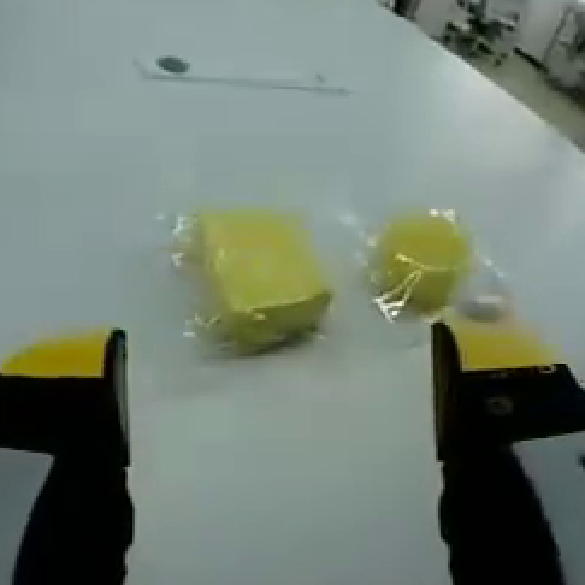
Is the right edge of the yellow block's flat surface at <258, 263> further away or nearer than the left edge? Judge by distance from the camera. Further away.
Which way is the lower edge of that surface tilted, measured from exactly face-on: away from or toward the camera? Toward.
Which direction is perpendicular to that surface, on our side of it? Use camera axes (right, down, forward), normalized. x=0.31, y=-0.61, z=-0.73
